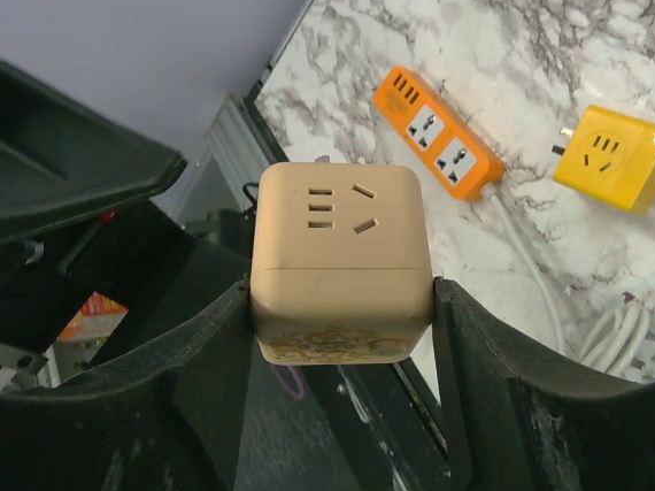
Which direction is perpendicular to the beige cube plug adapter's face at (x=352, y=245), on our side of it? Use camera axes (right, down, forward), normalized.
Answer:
[0.00, -0.43, -0.90]
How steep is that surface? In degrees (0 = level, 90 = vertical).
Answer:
51 deg
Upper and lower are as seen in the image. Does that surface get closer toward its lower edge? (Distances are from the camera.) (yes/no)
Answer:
yes
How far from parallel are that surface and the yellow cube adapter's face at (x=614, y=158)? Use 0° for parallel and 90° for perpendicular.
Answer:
50 deg
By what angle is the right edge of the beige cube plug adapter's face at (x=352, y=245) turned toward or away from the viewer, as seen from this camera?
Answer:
away by 3 deg
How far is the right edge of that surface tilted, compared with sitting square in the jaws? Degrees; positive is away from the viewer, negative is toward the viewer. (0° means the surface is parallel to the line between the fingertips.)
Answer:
6
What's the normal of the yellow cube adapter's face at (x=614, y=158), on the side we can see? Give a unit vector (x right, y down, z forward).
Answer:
[-0.71, -0.01, -0.70]
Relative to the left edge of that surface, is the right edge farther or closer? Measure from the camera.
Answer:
closer
